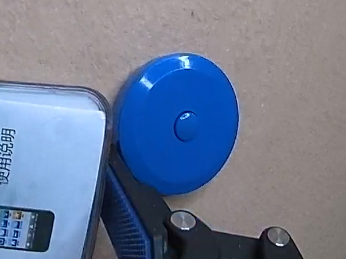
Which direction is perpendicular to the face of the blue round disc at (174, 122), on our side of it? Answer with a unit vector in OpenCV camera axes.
(0.45, 0.15, -0.88)
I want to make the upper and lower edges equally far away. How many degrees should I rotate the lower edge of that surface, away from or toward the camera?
turn it 8 deg toward the camera
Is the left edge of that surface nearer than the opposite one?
yes
